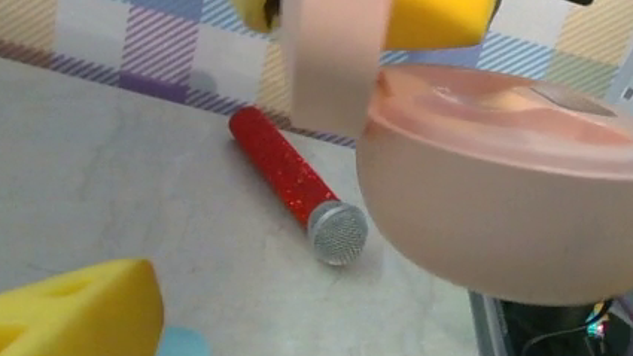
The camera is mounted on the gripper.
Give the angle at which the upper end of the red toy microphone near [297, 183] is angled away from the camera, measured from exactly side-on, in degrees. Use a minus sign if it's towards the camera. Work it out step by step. Ends: upper [237, 111]; lower [358, 255]
Axis, lower to upper (right, down, forward): (-0.47, -0.51, 0.72)
Result: 49
